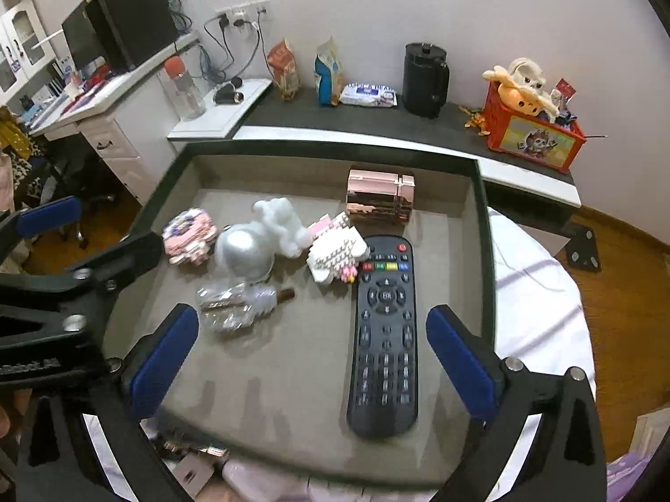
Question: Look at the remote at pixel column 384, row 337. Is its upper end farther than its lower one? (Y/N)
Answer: Y

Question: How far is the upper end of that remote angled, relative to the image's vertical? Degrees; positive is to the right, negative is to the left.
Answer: 1

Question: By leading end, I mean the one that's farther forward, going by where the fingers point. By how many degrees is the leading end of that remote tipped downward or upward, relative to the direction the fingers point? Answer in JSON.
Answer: {"direction": "up", "degrees": 40}

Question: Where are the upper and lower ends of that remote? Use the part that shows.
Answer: column 382, row 235 and column 378, row 437

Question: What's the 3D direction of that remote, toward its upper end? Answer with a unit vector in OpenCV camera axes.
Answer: (0.06, -0.85, 0.52)

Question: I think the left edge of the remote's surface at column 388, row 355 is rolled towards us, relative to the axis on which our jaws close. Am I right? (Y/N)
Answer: N

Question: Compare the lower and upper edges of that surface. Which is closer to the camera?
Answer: the lower edge

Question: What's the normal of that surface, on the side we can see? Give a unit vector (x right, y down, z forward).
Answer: (-0.07, -0.52, -0.85)

